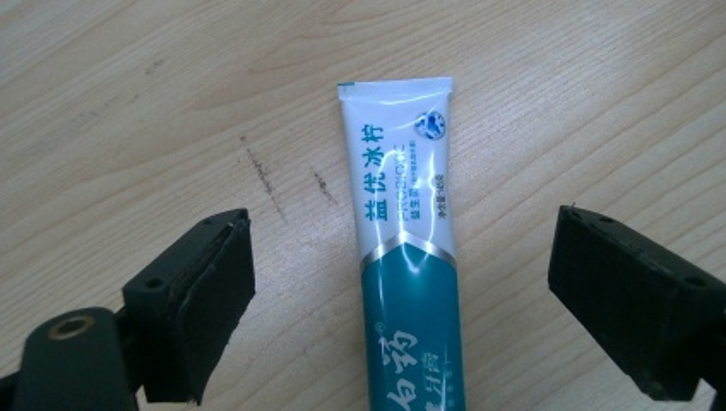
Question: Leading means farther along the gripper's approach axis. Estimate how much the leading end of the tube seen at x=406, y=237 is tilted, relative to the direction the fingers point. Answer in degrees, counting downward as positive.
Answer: -58

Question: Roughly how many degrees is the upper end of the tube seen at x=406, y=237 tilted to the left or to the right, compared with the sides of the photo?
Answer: 5° left

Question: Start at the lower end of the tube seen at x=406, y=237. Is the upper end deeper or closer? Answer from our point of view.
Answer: Deeper

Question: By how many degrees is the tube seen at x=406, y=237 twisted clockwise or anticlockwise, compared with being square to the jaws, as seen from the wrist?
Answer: 3° anticlockwise

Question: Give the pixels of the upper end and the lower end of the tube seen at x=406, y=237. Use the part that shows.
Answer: x=393, y=77 and x=420, y=410

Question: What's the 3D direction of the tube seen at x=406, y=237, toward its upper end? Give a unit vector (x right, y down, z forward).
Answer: (-0.05, -0.97, 0.24)

